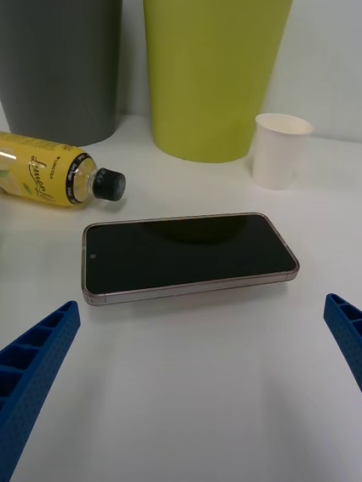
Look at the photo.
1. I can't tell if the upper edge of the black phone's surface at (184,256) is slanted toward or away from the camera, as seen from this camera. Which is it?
Away
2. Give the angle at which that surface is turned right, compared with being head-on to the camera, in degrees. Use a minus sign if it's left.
7
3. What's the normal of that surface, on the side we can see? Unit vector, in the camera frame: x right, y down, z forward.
(0.07, -0.77, -0.64)
